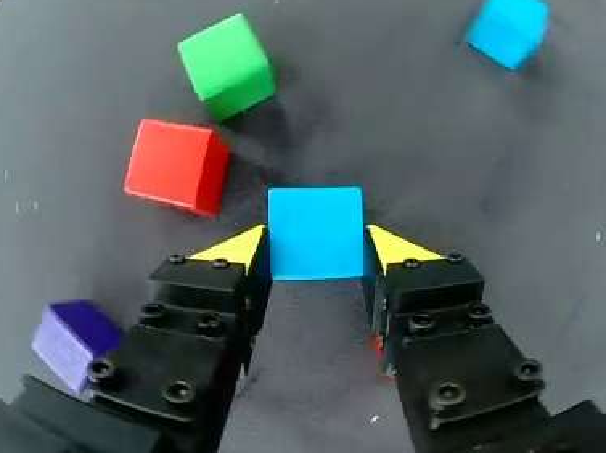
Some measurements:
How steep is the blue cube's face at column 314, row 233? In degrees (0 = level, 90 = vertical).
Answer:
2 deg
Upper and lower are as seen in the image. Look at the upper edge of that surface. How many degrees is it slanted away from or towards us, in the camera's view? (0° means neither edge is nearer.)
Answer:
2 deg away from us
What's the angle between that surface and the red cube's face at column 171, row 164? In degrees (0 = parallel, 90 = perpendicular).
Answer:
2 deg
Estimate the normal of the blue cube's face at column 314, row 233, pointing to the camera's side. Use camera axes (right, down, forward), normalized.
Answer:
x=-0.02, y=-0.05, z=-1.00
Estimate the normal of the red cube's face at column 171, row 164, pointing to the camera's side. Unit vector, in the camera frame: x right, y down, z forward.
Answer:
x=-0.04, y=-0.02, z=-1.00
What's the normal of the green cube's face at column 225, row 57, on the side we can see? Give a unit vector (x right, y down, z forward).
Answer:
x=-0.03, y=-0.01, z=-1.00
